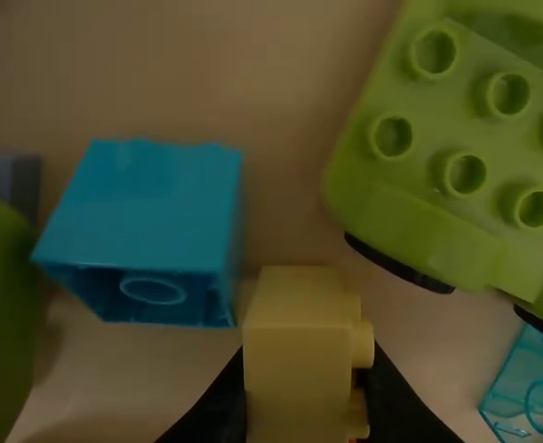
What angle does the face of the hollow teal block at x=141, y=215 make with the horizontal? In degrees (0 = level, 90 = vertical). 40°
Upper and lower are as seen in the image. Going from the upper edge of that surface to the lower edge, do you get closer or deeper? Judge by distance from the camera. closer
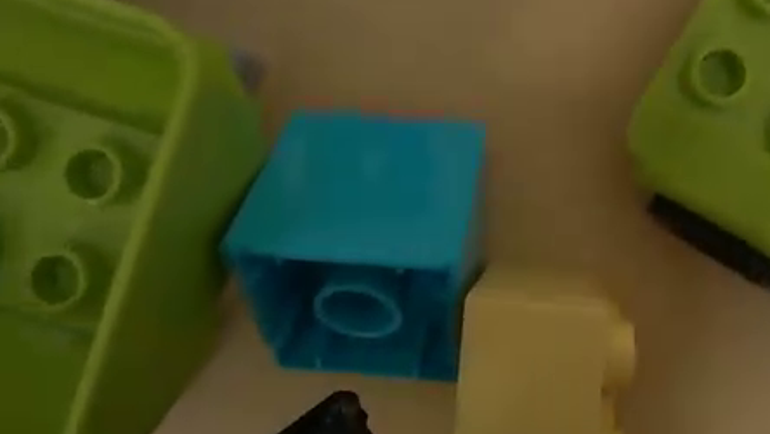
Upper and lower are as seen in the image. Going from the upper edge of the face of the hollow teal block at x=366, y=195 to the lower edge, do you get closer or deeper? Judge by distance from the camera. closer
